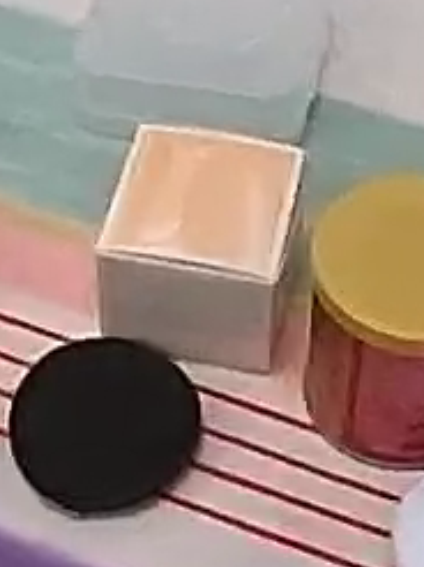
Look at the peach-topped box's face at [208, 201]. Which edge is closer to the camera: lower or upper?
The lower edge
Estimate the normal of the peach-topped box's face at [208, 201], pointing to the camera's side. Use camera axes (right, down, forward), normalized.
(0.00, -0.61, -0.79)
